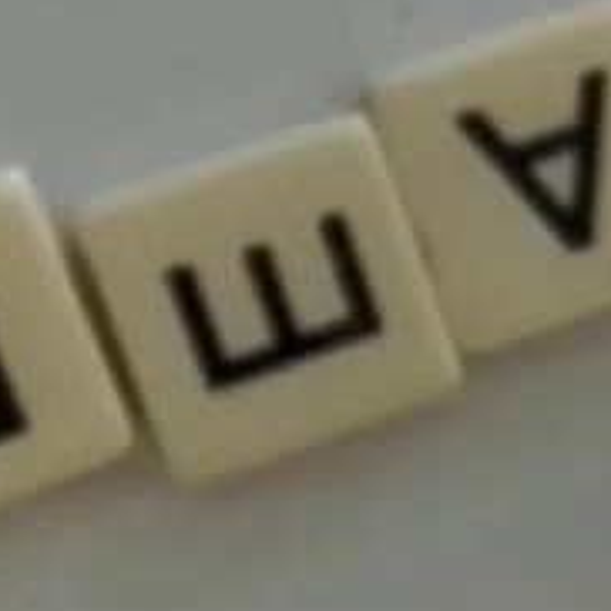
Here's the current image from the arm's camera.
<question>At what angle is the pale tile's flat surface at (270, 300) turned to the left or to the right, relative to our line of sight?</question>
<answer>to the right by 4°</answer>
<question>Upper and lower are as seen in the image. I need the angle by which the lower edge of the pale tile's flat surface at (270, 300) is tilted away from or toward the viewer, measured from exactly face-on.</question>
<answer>away from the viewer by 8°</answer>
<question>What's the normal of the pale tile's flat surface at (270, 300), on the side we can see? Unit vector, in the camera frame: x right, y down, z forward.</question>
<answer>(0.09, 0.14, -0.99)</answer>
